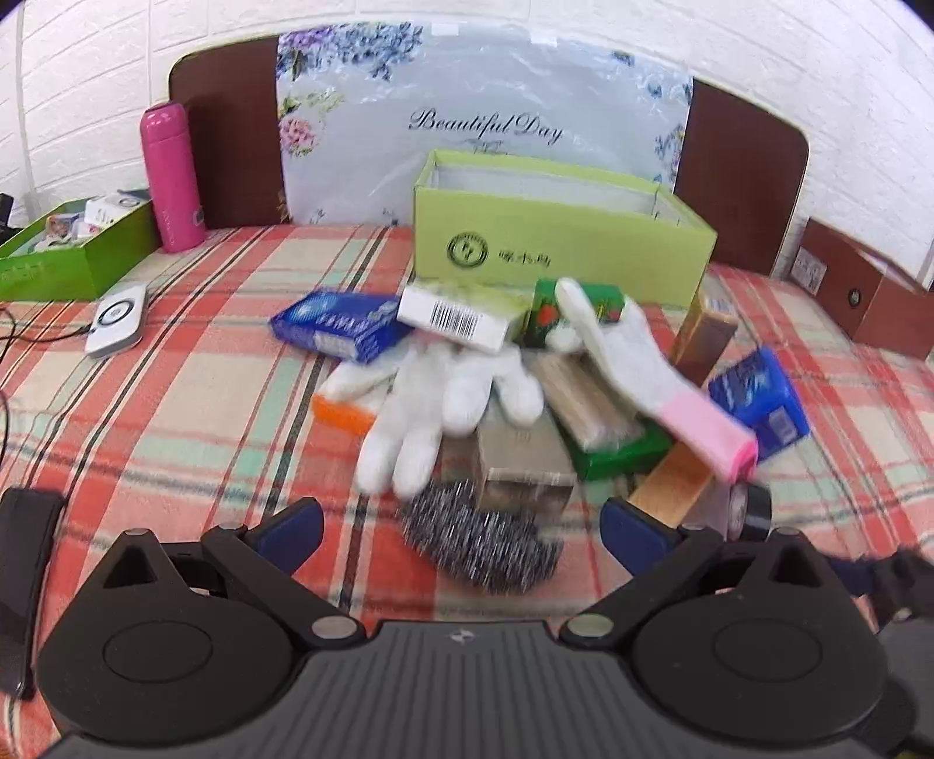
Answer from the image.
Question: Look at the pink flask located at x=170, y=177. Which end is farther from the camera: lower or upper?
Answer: the lower end

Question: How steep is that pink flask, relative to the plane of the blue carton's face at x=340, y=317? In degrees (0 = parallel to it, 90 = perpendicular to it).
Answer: 75°

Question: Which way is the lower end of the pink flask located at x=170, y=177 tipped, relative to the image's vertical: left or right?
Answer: right

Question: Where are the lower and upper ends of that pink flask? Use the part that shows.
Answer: x=185, y=250 and x=161, y=104

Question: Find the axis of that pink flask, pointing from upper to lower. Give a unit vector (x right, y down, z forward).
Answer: x=-0.09, y=0.74, z=0.67

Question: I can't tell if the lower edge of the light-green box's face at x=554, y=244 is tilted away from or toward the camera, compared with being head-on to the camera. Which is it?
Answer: away

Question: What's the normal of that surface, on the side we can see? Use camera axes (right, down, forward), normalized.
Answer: x=-0.03, y=0.69, z=-0.72

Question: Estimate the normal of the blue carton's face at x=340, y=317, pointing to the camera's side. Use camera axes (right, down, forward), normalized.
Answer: x=-0.15, y=-0.80, z=-0.59

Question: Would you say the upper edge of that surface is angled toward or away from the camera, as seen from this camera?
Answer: away

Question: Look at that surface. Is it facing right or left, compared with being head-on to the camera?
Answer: left

